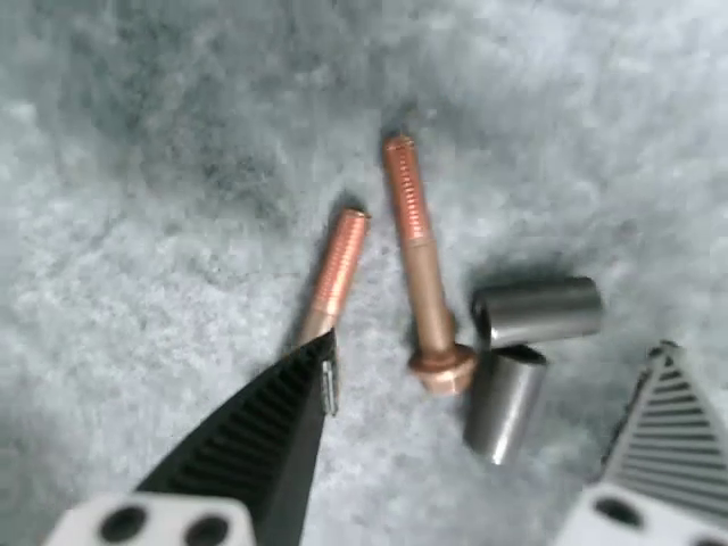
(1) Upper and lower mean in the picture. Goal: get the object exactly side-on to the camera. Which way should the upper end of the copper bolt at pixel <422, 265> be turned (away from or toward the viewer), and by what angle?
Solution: Turn it away from the viewer by 18 deg
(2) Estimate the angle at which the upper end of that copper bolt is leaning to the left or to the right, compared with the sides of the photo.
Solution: To the left by 12 deg
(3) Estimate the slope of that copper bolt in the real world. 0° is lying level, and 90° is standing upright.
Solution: 1 deg
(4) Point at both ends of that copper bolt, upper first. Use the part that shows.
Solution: <394, 136> and <450, 394>
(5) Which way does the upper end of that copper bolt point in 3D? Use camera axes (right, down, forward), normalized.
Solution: [-0.23, -0.93, -0.28]
